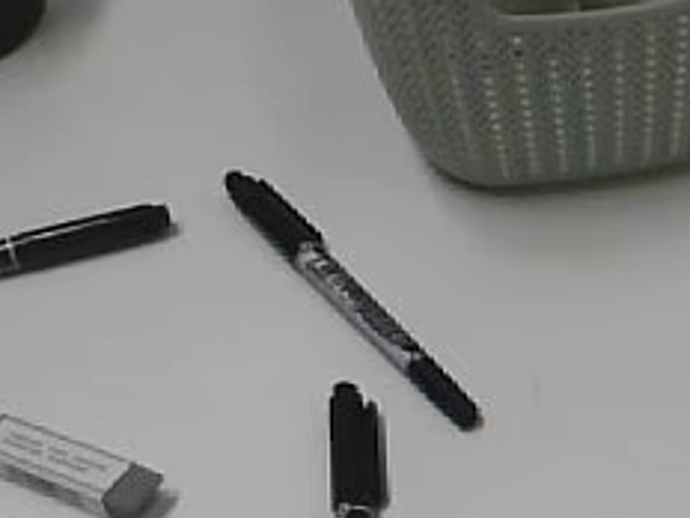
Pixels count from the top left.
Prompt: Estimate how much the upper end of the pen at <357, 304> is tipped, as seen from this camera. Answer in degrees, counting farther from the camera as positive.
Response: 43

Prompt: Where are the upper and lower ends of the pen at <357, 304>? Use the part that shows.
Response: <229, 172> and <477, 427>

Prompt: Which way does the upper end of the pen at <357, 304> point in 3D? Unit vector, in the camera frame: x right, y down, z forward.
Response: (-0.50, -0.52, 0.69)

